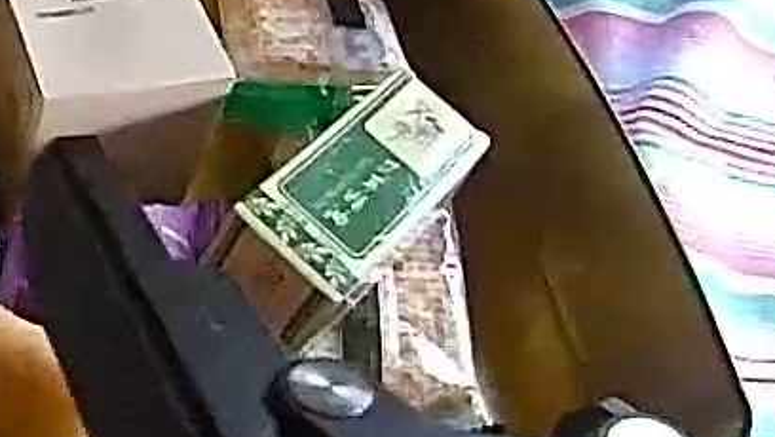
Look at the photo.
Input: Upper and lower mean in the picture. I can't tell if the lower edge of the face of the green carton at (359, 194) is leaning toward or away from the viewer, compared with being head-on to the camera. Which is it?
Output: toward the viewer
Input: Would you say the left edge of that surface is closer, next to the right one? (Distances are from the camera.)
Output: yes
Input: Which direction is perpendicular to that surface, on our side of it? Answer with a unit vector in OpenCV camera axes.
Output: x=0.42, y=-0.57, z=-0.71
